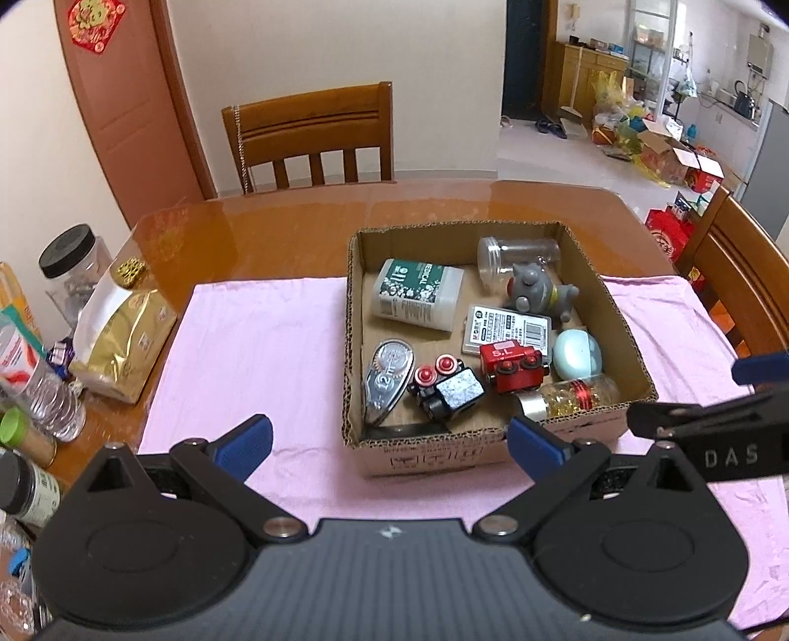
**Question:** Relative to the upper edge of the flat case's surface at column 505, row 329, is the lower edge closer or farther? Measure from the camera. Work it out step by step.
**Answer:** Normal (right, down, forward): [-0.05, -0.60, -0.80]
Result: closer

